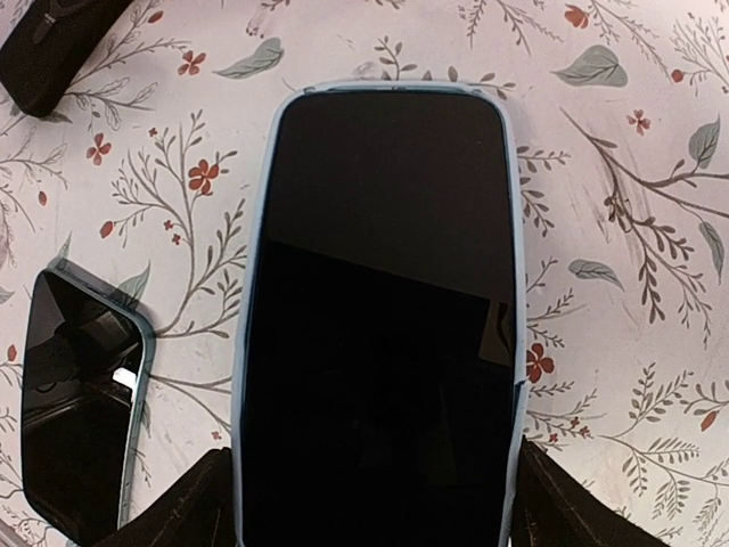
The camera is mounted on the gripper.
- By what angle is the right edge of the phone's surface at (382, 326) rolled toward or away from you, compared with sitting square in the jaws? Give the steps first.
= Normal (right, down, forward): (-0.09, -0.21, -0.97)
Line between the fingertips: (1.00, -0.02, -0.01)
Result: 4 degrees toward
